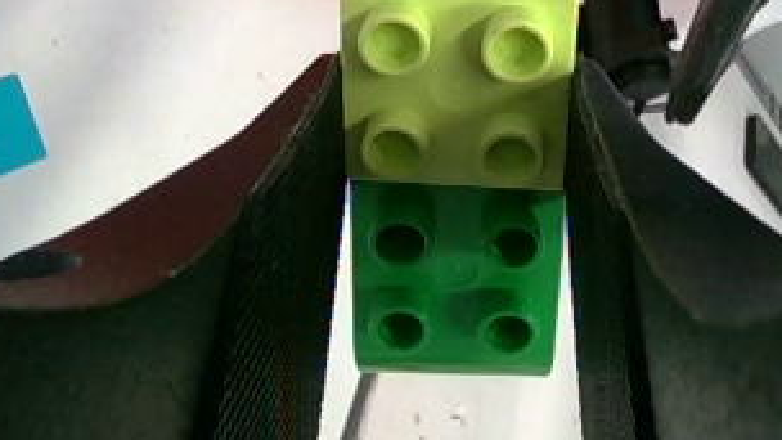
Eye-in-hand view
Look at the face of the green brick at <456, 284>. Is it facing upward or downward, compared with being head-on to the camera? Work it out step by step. Normal (right, down, forward): x=-0.06, y=0.59, z=-0.80
Result: Downward
